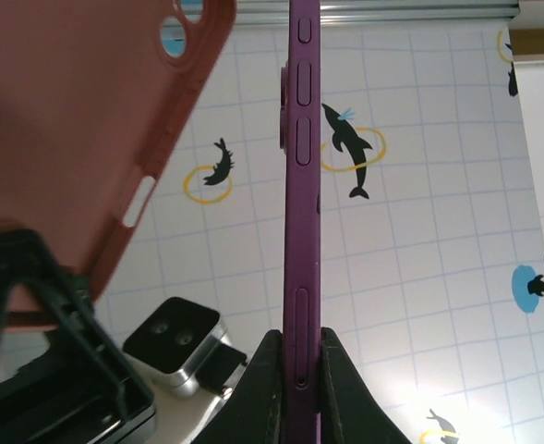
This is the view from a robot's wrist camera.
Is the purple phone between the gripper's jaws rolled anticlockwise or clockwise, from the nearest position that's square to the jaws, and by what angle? 1 degree clockwise
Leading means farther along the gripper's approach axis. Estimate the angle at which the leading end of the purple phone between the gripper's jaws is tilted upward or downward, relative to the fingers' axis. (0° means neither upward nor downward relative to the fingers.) 55 degrees upward
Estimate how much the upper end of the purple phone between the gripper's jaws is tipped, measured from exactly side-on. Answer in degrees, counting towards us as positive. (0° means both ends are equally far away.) -10
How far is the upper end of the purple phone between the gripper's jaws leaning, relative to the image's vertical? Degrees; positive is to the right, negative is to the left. 0
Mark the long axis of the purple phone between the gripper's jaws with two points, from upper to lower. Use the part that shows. (303, 0) and (301, 443)
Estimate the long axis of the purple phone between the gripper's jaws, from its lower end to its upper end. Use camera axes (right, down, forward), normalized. x=0.02, y=-0.99, z=0.13
